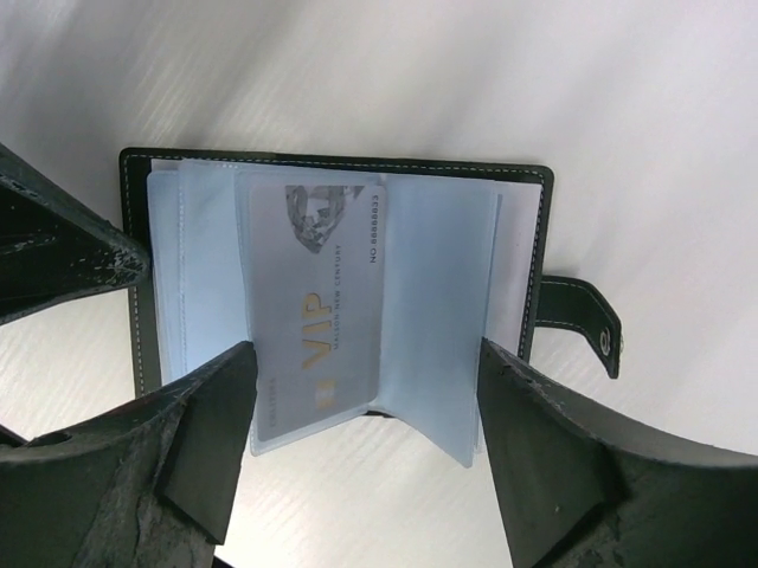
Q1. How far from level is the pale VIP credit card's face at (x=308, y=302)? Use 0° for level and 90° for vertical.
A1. 41°

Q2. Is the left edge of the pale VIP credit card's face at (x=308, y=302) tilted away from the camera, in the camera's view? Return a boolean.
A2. false

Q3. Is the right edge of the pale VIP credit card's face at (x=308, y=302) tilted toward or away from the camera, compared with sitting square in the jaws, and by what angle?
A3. 41° away

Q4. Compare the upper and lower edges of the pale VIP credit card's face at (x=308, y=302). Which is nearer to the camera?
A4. upper

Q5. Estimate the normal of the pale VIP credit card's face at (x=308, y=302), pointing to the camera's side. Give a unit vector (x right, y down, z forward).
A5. x=0.67, y=0.21, z=-0.71

